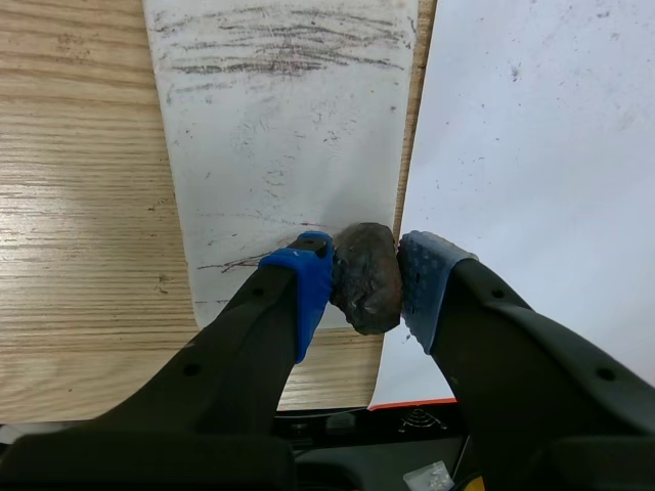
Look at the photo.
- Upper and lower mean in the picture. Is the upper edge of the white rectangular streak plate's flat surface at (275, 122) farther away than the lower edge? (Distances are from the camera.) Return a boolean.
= false
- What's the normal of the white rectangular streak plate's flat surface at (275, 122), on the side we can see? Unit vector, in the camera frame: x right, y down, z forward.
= (0.13, 0.51, -0.85)
